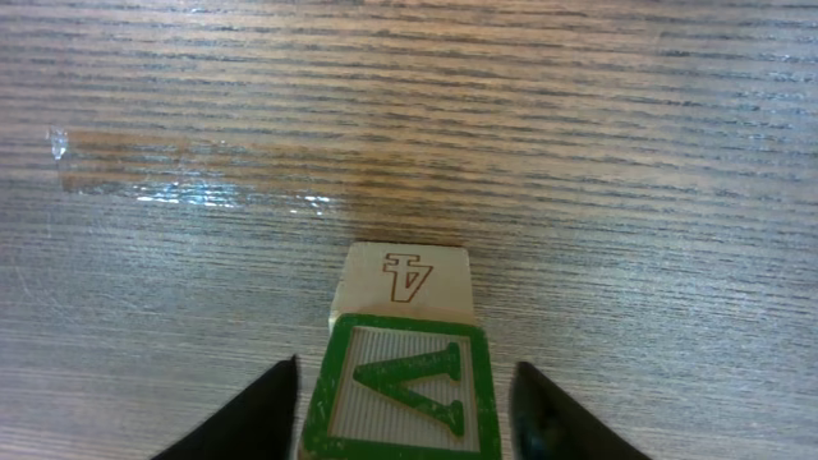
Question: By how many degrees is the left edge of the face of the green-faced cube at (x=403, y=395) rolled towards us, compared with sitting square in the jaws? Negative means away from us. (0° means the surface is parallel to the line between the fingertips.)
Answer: 3

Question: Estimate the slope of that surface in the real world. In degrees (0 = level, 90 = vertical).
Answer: 89°

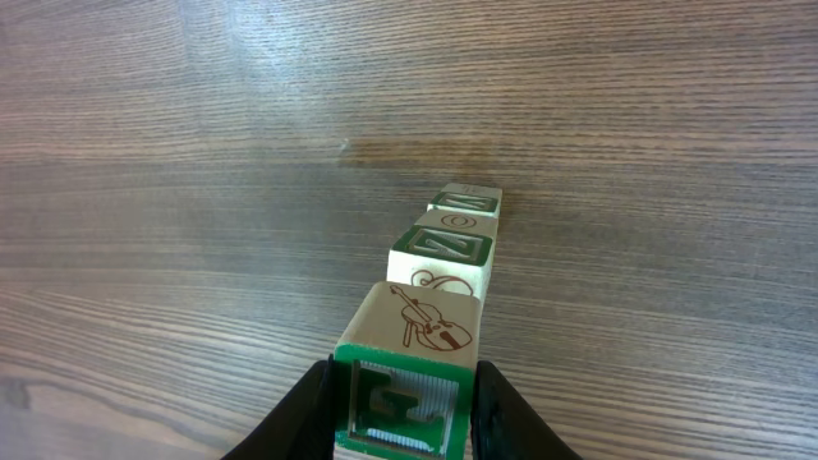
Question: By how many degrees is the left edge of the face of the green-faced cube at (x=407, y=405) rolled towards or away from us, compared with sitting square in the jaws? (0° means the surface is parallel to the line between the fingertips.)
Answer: Away from us by 12°

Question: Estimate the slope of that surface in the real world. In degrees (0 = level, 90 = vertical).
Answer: 8°

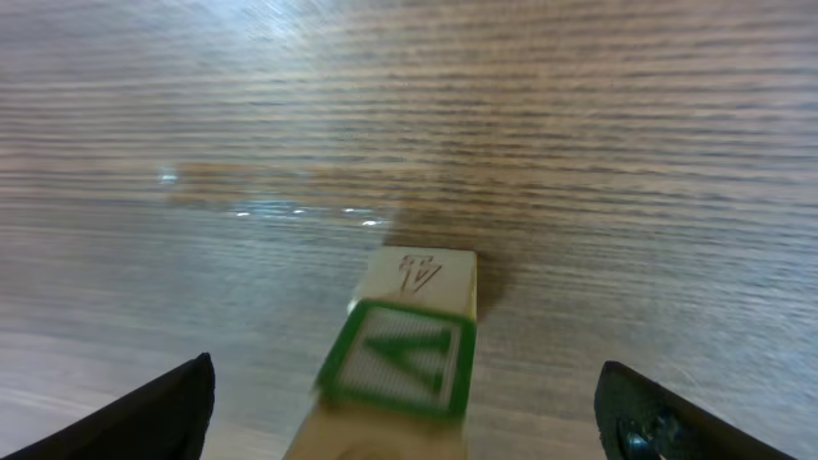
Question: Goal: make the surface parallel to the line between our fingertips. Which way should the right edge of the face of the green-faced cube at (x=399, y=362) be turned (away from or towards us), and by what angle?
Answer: Turn it away from us by 4°

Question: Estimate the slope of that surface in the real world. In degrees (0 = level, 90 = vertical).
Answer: 88°

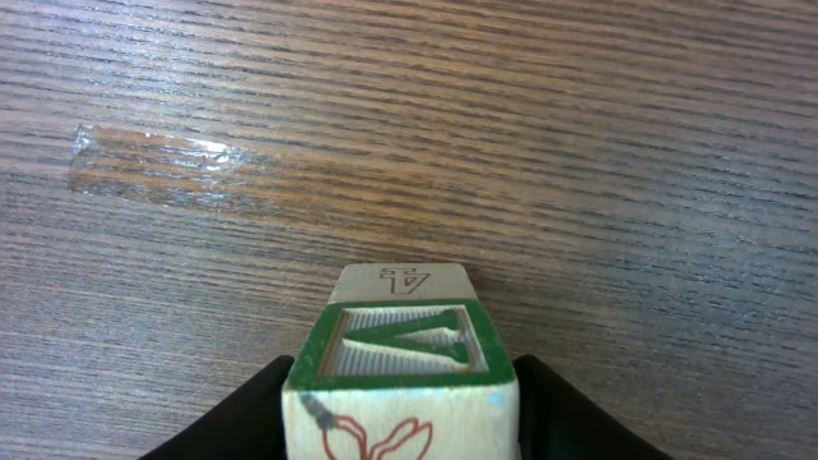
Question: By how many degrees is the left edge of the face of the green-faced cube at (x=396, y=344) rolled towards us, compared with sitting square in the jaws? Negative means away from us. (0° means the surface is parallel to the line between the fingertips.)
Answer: -2

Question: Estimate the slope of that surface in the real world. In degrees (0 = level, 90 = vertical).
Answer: 82°

